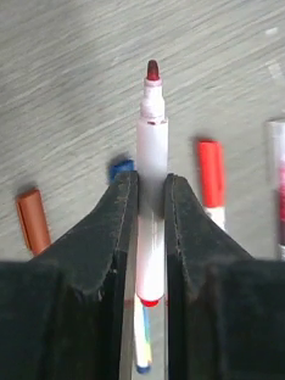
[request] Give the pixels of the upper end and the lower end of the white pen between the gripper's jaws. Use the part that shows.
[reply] (154, 61) and (150, 306)
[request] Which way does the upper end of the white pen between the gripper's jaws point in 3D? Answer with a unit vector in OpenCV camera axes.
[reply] (0.00, -0.83, -0.56)
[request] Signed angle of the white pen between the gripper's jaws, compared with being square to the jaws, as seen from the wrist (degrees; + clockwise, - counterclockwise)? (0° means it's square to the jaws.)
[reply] 0
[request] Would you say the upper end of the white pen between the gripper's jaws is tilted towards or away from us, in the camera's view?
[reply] Towards us
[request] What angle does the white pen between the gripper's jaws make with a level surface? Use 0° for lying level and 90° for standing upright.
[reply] 13°
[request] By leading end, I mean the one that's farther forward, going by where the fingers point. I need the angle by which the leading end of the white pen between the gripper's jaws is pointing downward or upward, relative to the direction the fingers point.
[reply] 66° upward
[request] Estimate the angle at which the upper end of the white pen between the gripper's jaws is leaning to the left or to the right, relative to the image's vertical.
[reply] 1° to the right
